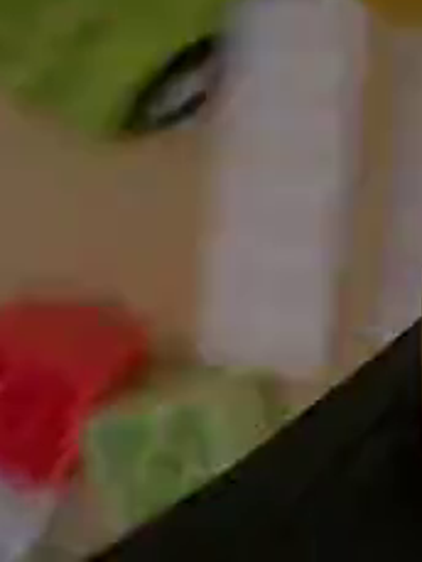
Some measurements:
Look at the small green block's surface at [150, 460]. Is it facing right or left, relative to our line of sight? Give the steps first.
Normal (right, down, forward): [-0.57, 0.42, -0.71]
Result: left
